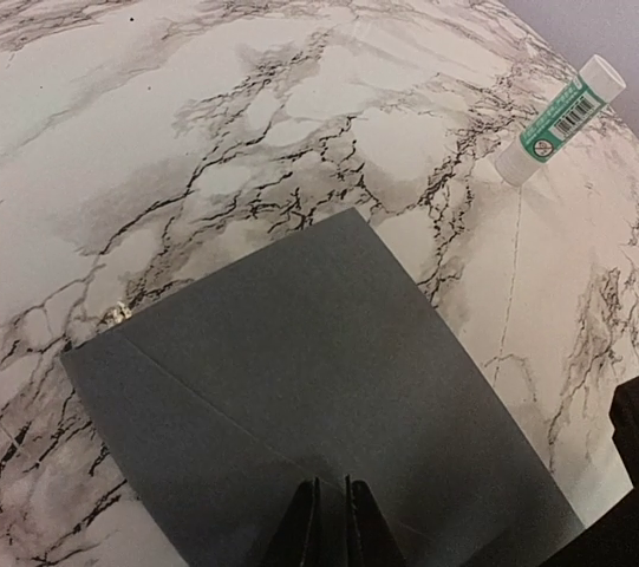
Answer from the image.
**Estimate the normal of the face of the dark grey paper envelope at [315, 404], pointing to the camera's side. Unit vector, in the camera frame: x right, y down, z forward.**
x=0.29, y=-0.42, z=-0.86

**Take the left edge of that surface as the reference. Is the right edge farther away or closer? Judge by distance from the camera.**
farther away

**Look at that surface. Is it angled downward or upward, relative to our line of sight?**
up

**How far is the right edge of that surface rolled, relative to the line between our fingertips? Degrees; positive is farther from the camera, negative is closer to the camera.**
19

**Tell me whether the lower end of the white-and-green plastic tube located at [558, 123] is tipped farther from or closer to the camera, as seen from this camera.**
farther

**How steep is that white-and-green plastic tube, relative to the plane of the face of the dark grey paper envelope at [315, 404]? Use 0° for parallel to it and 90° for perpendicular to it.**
89°

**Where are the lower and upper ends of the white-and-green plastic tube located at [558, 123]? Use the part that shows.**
[503, 178] and [612, 68]

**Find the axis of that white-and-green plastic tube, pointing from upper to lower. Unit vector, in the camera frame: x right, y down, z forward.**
x=-0.28, y=0.41, z=0.87

